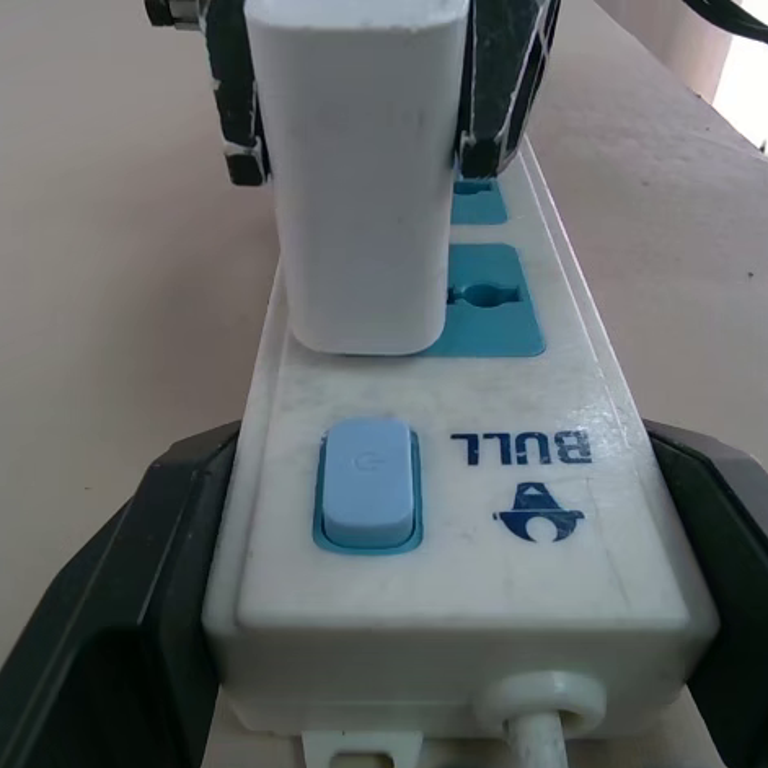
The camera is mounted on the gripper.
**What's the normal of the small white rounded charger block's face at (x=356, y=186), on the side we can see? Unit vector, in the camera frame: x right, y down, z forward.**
(-0.06, 0.74, -0.67)

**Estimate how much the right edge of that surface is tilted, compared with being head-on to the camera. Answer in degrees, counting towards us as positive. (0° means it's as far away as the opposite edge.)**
6

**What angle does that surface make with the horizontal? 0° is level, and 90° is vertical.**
86°

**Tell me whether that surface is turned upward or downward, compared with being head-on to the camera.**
down

